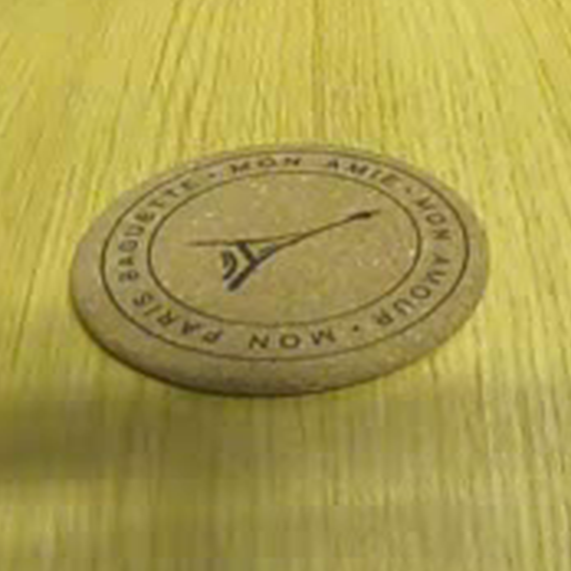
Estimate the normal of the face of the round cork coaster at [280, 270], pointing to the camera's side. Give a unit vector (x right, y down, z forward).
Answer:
x=-0.04, y=-0.73, z=-0.68
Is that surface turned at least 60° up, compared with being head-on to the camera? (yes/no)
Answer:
No
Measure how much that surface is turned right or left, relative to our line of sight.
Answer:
4° left
